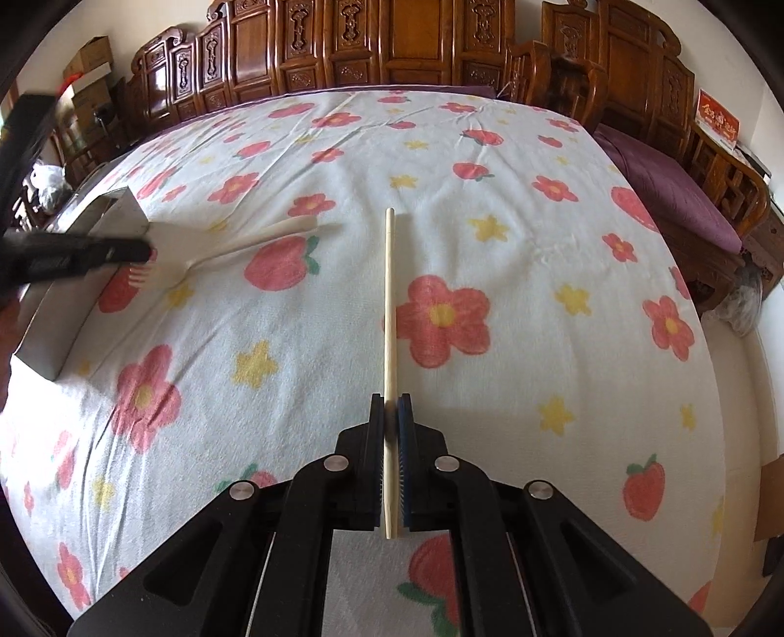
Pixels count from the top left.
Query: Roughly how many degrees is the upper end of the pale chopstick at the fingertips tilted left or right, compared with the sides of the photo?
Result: 1 degree left
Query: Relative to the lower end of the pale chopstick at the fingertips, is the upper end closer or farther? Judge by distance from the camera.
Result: farther
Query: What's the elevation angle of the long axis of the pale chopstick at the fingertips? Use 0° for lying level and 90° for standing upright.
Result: 1 degree
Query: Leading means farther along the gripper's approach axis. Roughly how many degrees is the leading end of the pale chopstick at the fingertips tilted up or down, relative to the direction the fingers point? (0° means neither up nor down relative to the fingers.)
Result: 43 degrees up
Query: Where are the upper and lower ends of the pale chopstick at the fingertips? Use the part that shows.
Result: (389, 208) and (392, 538)
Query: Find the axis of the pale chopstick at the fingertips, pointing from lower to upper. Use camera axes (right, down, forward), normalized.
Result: (-0.01, -0.82, 0.57)
